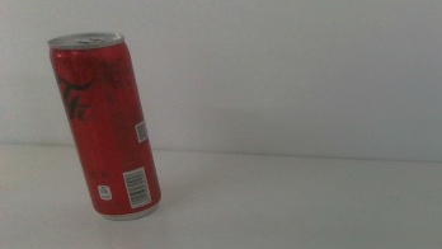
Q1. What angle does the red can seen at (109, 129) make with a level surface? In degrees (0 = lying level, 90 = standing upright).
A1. 88°

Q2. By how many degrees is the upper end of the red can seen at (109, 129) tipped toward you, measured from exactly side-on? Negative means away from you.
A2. 19

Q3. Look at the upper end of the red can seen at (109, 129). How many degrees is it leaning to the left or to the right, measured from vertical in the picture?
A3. 15° to the left

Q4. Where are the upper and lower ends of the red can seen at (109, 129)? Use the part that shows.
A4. (83, 33) and (134, 218)

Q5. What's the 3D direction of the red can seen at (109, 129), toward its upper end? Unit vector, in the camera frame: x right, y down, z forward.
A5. [-0.13, -0.94, -0.33]

